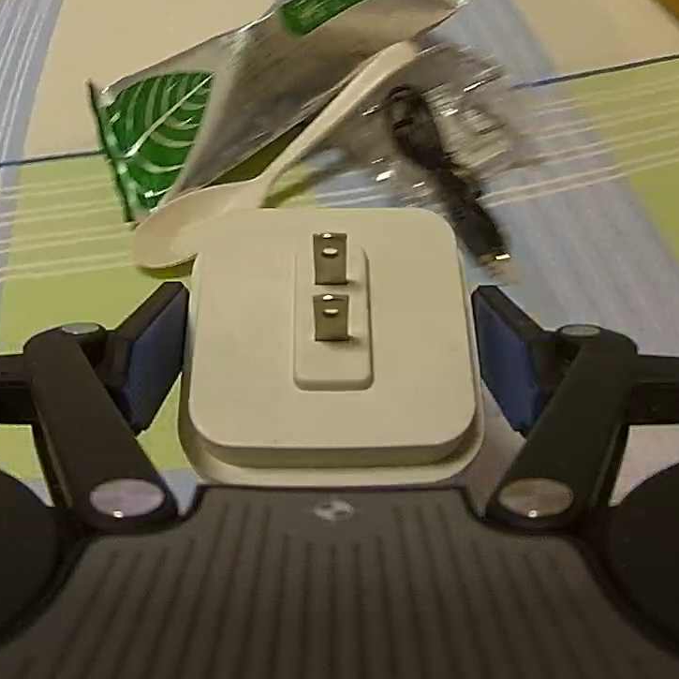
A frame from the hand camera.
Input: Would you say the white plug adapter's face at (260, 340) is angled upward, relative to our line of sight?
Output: yes
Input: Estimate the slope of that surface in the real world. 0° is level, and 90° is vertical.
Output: 4 deg
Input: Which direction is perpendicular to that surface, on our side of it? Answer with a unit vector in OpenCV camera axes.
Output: x=-0.01, y=-0.55, z=-0.84
